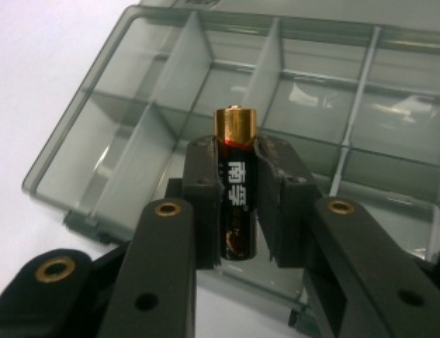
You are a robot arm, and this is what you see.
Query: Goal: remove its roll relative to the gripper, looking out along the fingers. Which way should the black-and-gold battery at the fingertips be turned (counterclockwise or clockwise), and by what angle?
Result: Turn it 2 degrees clockwise.
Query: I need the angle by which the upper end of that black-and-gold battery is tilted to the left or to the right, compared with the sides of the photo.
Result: 1 degree to the left.
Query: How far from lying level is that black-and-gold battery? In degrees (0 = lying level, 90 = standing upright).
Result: 27 degrees.
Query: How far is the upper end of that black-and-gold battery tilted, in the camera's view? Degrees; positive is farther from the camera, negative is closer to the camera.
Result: -8
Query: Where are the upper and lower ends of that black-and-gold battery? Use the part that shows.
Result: (236,106) and (239,259)
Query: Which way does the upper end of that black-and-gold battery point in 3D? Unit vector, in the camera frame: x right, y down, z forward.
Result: x=-0.02, y=-1.00, z=-0.09
